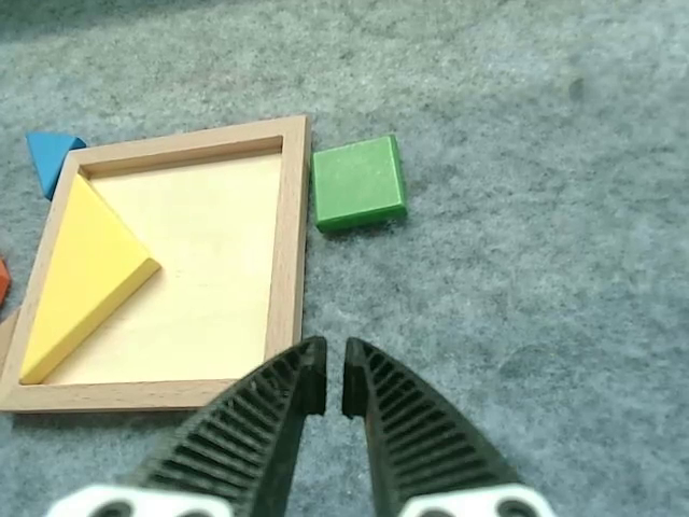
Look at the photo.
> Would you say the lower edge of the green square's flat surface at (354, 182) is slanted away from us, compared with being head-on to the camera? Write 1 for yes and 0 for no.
0
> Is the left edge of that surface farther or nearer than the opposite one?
Farther
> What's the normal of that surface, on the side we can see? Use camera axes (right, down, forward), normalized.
x=-0.27, y=-0.39, z=-0.88
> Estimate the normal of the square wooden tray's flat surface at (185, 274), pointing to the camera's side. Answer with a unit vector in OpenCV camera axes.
x=-0.24, y=-0.40, z=-0.88
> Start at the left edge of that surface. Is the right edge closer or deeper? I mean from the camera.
Closer
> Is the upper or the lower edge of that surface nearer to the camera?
The lower edge
